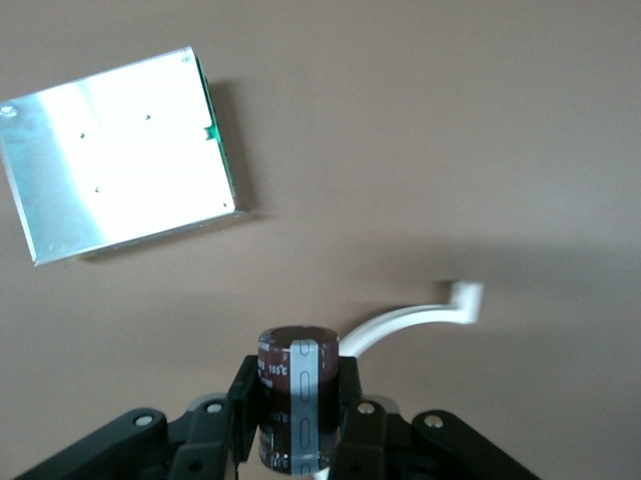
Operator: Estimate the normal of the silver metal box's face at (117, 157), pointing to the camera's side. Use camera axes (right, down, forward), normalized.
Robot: x=-0.03, y=0.05, z=-1.00
